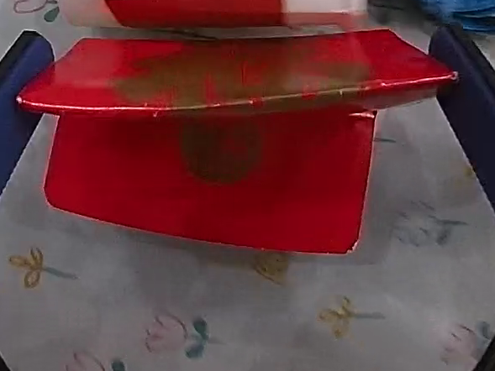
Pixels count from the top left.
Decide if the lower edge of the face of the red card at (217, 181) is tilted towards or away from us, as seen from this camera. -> Away
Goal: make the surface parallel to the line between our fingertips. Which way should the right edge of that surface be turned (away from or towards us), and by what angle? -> 0 deg
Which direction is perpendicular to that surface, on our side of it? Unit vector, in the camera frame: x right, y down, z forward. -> x=0.03, y=0.21, z=-0.98
